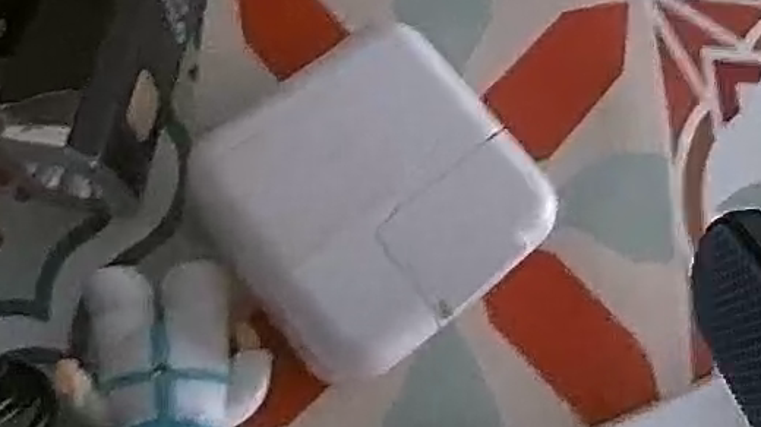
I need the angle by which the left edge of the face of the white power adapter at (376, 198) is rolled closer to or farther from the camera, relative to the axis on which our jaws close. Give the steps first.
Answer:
Normal (right, down, forward): x=0.15, y=-0.22, z=-0.96
Line between the fingertips: x=1.00, y=-0.01, z=0.06
Result: 5 degrees closer
